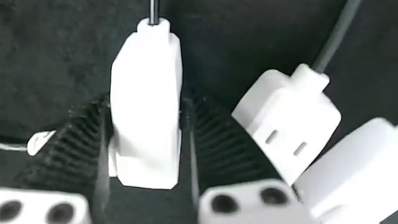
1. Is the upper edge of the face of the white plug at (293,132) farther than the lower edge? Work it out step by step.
Normal (right, down, forward): [0.00, 0.56, -0.83]
Result: No
